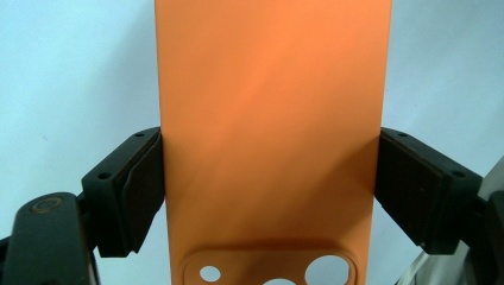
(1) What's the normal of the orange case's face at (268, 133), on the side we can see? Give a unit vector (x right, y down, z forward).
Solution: x=0.01, y=0.18, z=-0.98
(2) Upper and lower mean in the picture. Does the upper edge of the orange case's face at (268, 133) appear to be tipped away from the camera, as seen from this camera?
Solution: no
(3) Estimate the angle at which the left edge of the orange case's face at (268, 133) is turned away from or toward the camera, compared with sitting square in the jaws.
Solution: toward by 1 degree
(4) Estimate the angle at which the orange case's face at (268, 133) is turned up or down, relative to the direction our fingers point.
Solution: up by 7 degrees
